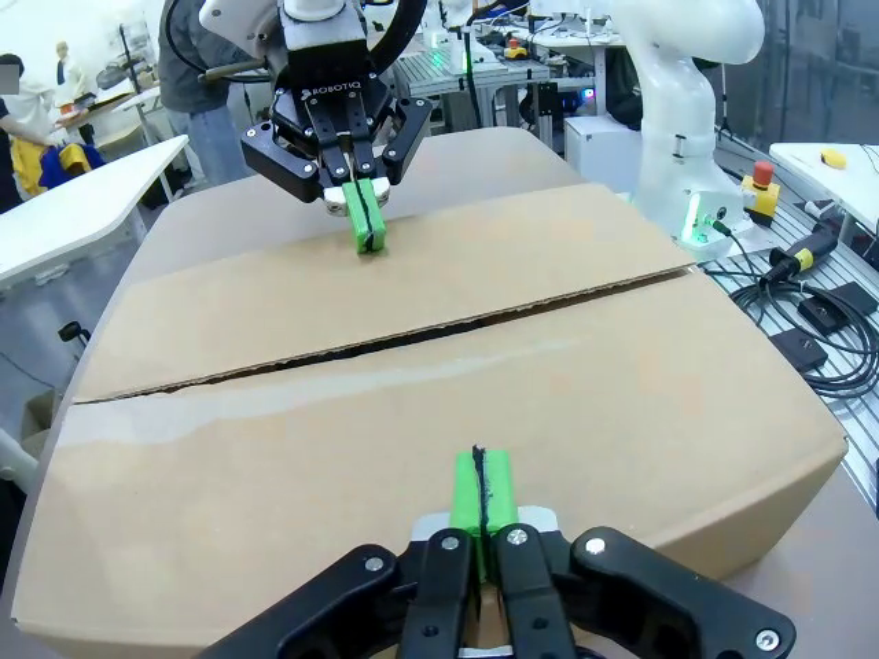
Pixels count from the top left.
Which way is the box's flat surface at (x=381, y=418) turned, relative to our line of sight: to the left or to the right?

Left.

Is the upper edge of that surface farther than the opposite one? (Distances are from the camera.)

Yes.

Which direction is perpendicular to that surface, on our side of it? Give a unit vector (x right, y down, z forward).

[-0.09, -0.71, -0.70]

